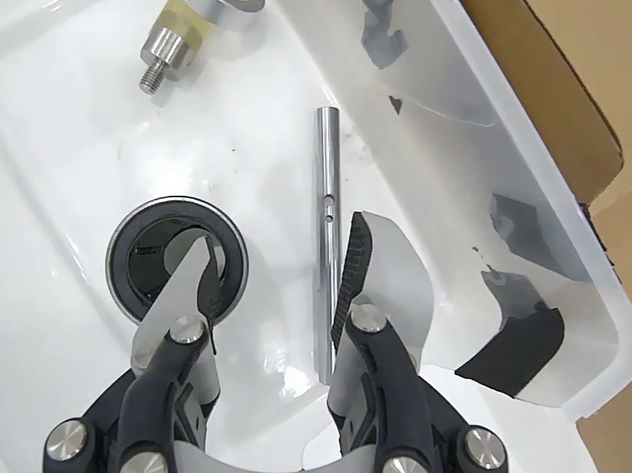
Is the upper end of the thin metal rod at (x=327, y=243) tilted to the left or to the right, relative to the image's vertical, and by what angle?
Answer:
1° right
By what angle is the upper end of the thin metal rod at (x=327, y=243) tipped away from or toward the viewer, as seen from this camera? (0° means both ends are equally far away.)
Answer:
2° toward
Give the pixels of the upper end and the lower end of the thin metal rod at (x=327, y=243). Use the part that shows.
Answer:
(x=329, y=106) and (x=324, y=383)
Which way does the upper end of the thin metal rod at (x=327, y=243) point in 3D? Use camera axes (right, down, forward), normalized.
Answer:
(0.02, -1.00, -0.01)
